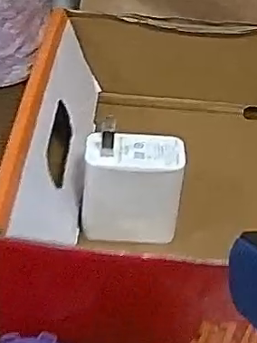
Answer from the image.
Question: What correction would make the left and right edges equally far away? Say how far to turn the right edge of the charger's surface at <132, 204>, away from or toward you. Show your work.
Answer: Normal (right, down, forward): [0.00, 0.61, -0.79]
Result: Turn it 1 degree toward me

